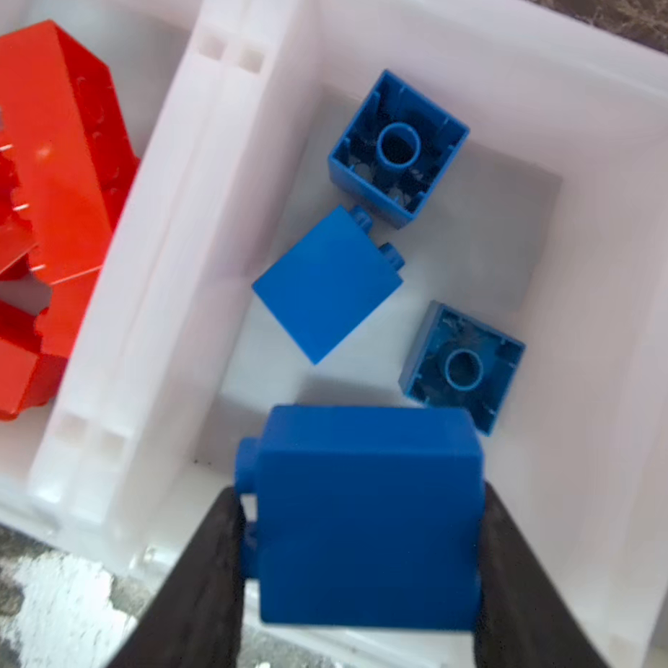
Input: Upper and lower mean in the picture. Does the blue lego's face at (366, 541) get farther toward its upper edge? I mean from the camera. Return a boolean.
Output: false
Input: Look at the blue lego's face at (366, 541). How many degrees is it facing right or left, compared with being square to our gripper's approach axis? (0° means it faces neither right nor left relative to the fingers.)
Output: left by 1°
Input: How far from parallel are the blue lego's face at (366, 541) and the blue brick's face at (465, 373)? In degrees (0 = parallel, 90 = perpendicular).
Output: 10°
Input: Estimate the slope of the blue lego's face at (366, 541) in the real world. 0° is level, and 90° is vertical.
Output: 5°
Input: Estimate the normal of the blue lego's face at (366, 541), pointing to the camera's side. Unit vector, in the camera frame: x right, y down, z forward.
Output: (-0.05, 0.22, -0.97)
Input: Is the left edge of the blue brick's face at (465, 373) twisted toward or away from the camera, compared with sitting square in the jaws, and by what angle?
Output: away from the camera by 5°
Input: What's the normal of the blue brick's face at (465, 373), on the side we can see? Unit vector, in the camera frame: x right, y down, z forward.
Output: (-0.12, 0.06, -0.99)
